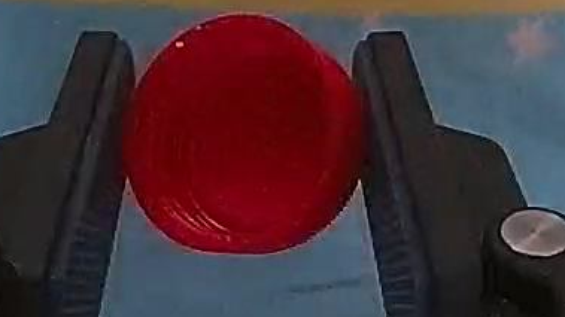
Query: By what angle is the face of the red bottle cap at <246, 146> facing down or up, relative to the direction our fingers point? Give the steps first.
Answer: Normal (right, down, forward): (-0.01, 0.03, -1.00)
Fingers: (-0.04, -0.59, 0.80)
Result: up by 35°
